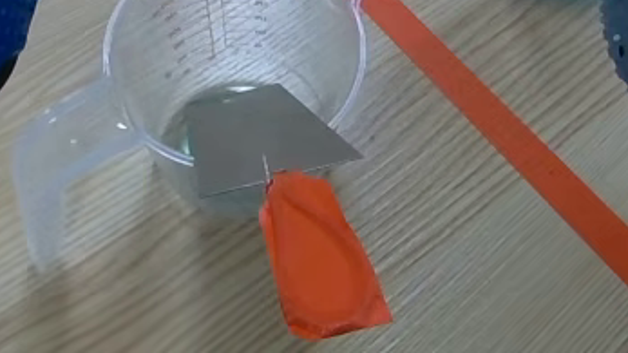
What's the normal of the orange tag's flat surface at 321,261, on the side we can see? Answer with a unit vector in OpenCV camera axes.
(-0.12, -0.81, -0.57)
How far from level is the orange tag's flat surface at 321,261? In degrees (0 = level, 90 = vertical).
35°
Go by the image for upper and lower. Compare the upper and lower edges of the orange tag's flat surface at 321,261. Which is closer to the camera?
lower
